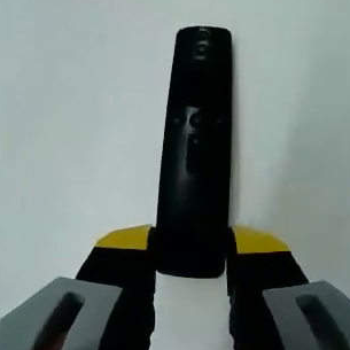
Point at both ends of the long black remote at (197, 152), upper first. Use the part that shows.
(203, 26) and (190, 277)
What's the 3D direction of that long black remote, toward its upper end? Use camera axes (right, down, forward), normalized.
x=0.07, y=-0.99, z=0.10
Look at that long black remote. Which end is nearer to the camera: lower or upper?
Lower
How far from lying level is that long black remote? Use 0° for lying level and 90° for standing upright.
7°
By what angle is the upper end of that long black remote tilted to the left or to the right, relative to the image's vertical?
3° right
